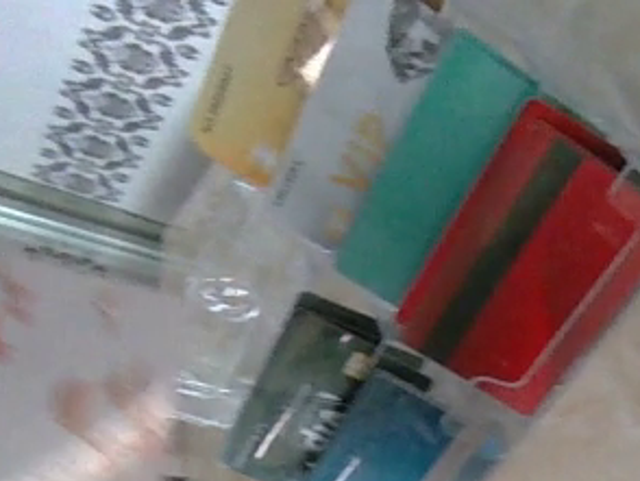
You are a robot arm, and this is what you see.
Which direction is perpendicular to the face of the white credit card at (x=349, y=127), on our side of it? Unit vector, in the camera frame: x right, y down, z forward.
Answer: (-0.34, 0.34, -0.87)
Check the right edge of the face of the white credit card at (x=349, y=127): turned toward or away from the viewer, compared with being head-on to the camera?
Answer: Toward
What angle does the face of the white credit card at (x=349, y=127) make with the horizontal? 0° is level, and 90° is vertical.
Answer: 57 degrees
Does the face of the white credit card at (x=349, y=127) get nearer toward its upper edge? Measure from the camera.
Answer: Yes
